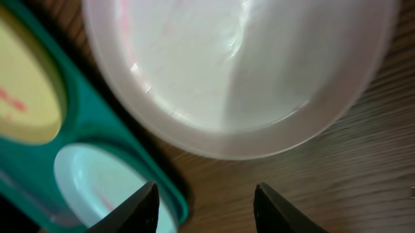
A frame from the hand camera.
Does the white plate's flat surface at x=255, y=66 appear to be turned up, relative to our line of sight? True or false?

False

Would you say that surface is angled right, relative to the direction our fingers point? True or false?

False

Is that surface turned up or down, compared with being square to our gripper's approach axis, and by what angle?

Down by 6 deg

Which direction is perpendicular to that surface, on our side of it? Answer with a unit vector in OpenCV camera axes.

[-0.27, 0.49, -0.83]

